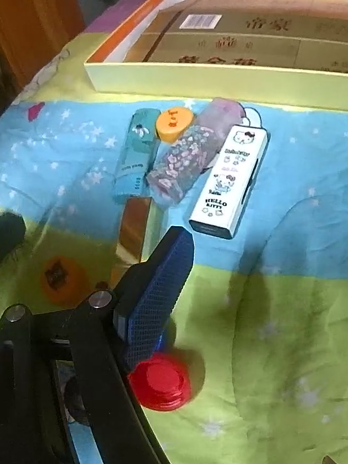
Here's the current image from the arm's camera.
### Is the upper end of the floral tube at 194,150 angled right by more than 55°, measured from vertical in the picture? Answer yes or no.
no

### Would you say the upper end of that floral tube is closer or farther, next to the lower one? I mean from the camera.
farther

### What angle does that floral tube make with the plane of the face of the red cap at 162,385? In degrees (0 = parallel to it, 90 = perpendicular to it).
3°

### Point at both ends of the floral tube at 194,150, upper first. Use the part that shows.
234,99 and 155,202

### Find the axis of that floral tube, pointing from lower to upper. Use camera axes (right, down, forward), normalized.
x=0.55, y=-0.81, z=0.19

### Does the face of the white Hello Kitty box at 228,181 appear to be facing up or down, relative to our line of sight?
up

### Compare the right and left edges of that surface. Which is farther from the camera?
left

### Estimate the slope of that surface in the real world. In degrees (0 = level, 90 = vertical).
1°

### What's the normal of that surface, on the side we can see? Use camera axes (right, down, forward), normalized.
x=-0.30, y=-0.46, z=-0.84

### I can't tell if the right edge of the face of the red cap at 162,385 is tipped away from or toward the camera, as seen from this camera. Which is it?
toward

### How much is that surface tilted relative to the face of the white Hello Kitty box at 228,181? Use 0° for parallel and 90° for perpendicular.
11°

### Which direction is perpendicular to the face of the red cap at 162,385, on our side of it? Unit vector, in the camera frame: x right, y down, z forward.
x=-0.22, y=-0.30, z=-0.93

